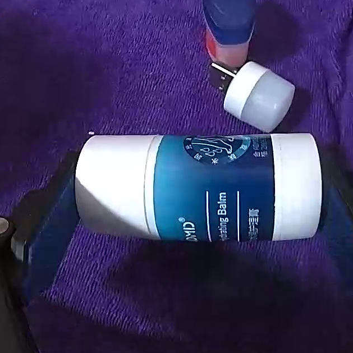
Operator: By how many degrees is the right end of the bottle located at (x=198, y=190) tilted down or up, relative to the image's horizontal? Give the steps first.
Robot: Ends: right (x=322, y=187); left (x=75, y=183)
Result: 1 degree down
